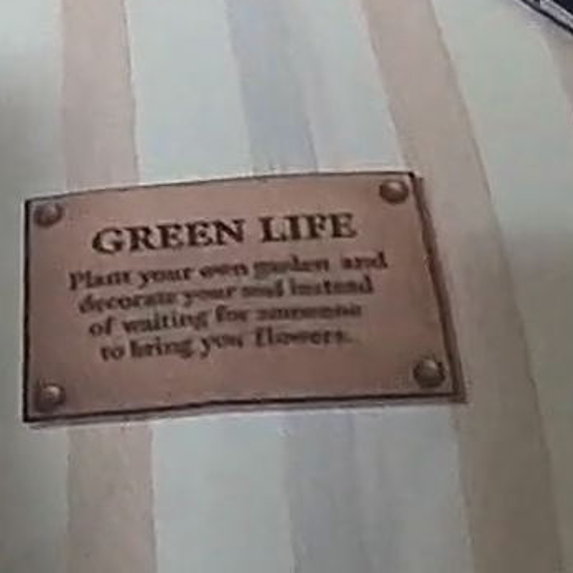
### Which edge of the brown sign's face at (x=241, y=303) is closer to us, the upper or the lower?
lower

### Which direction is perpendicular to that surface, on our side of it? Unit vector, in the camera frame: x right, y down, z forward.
[0.01, -0.55, -0.84]

